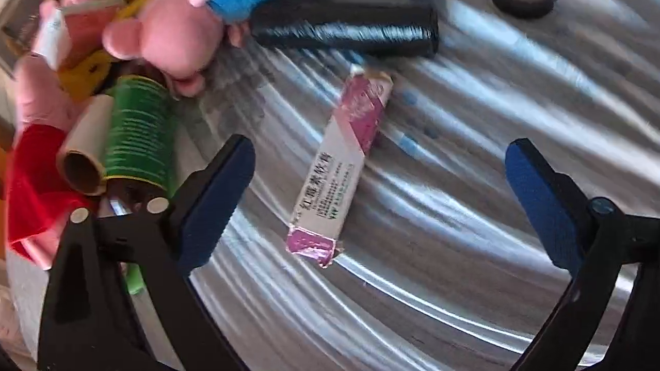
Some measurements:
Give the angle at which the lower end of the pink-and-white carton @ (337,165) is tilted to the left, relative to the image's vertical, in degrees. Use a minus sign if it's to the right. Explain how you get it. Ends: lower (302,260); upper (373,69)
Result: 20
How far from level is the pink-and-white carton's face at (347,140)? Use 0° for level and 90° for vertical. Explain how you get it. Normal (right, down, forward): [-0.19, -0.14, -0.97]
Up: [-0.35, -0.25, -0.90]
Result: 12 degrees
